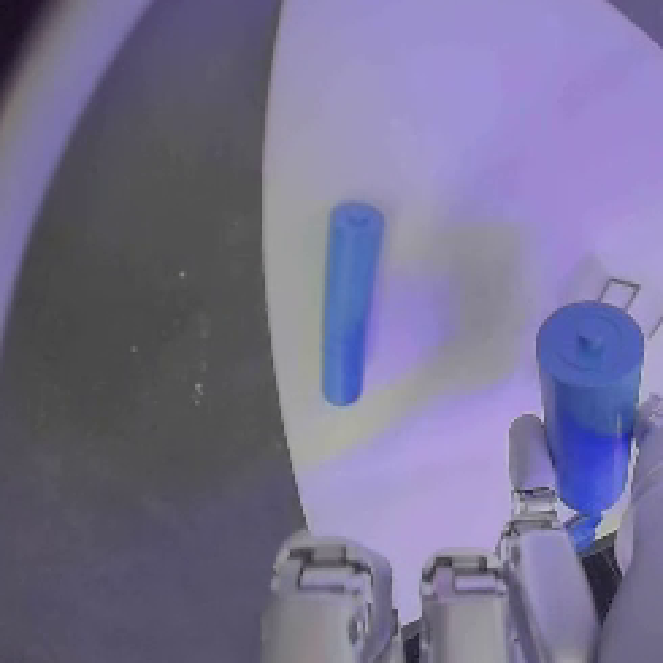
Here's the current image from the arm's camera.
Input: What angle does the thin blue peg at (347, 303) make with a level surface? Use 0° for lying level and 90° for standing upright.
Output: 2 degrees
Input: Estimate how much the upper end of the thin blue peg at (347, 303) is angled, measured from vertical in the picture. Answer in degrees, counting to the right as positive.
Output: 6
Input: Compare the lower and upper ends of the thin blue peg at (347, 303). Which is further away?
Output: lower
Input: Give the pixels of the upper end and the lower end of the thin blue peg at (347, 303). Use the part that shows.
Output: (361, 201) and (340, 404)
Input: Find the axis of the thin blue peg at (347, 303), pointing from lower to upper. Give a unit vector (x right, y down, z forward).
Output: [0.04, -0.81, -0.58]
